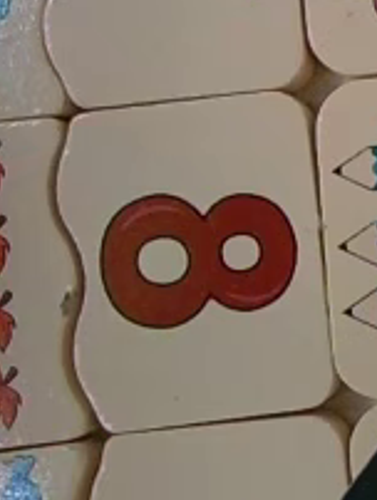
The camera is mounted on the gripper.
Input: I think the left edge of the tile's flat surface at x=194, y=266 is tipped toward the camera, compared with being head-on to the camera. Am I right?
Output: no
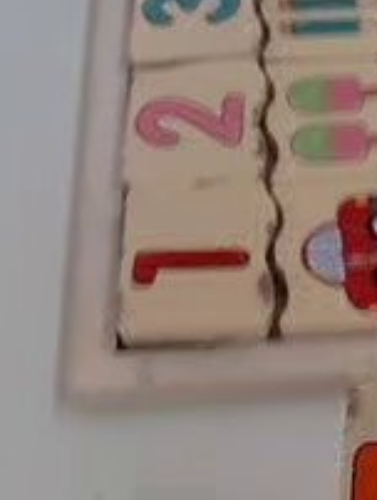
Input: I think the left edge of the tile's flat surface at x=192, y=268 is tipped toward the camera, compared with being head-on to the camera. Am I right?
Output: no
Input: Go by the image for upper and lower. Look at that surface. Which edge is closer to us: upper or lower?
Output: the lower edge
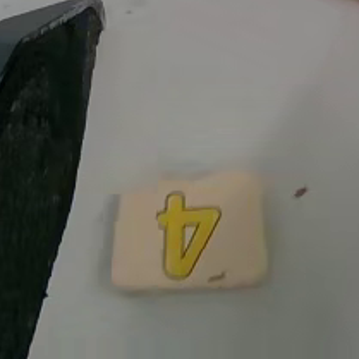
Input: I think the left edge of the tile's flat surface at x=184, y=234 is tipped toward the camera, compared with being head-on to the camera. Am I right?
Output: no
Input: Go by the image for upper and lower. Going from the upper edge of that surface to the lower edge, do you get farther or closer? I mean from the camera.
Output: closer
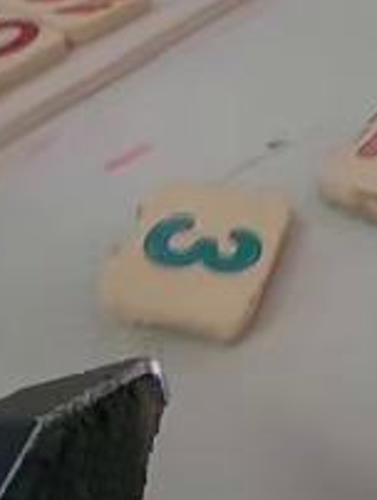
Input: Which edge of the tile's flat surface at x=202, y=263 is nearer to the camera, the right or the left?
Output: the right edge
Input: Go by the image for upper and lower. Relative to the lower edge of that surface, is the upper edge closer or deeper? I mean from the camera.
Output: deeper
